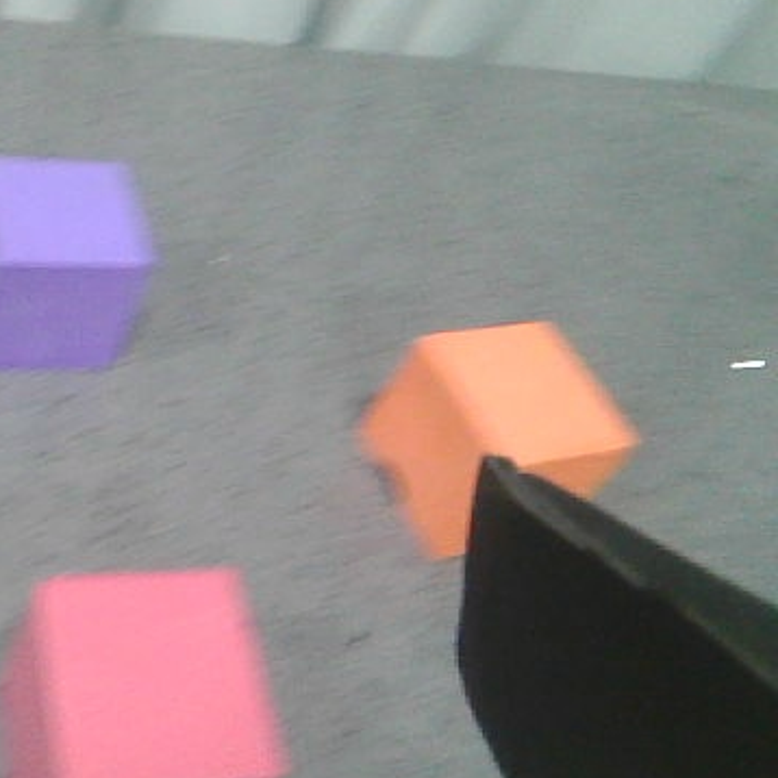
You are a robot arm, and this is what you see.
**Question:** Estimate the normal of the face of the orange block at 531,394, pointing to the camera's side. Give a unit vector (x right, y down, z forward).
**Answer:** [0.39, -0.64, -0.66]

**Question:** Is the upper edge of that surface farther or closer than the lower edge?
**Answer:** farther

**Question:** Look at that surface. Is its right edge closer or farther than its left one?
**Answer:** farther

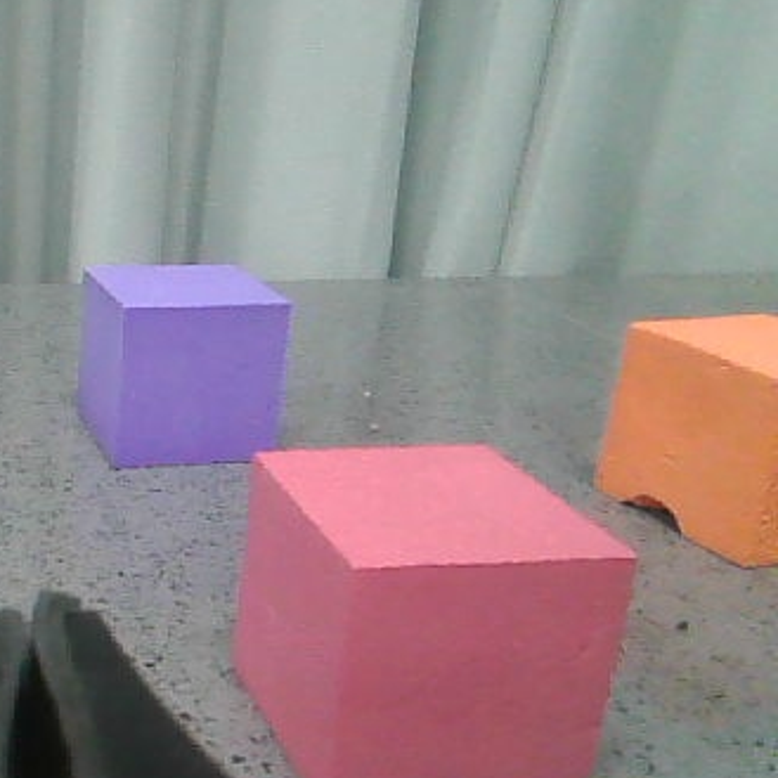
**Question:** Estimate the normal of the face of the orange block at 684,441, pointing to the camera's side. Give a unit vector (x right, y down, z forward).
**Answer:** [-0.84, 0.11, -0.53]

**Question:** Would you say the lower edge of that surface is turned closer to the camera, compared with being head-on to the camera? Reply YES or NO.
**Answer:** NO

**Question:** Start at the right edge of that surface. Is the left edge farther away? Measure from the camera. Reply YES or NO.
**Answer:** YES

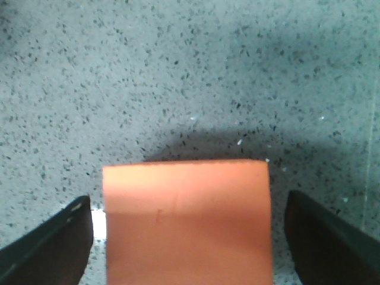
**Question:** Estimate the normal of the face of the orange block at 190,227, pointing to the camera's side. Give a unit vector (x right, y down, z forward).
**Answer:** [-0.07, -0.05, -1.00]

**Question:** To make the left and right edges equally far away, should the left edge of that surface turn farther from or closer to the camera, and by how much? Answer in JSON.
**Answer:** {"turn": "closer", "degrees": 4}

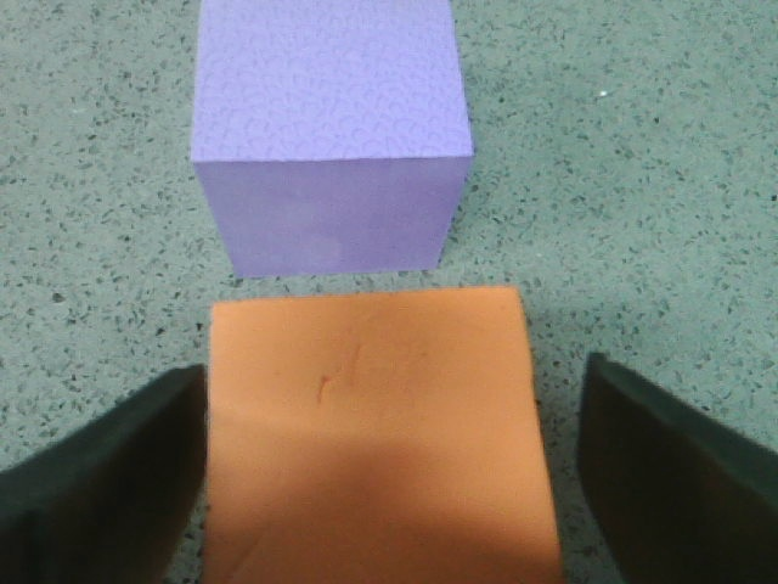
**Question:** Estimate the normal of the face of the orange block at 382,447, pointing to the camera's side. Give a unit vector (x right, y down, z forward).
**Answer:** [0.05, -0.40, -0.92]

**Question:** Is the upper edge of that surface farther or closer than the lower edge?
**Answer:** farther

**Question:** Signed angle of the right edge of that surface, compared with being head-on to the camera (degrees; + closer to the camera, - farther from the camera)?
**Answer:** -3

